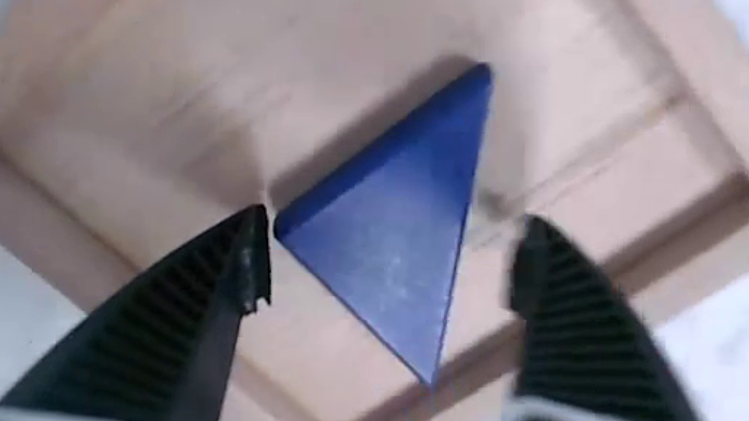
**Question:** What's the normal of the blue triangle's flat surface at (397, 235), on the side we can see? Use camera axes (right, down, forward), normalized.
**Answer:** x=0.06, y=0.48, z=-0.87

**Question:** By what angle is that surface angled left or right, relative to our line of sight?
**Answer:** Right by 6 deg.

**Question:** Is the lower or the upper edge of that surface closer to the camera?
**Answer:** Upper.

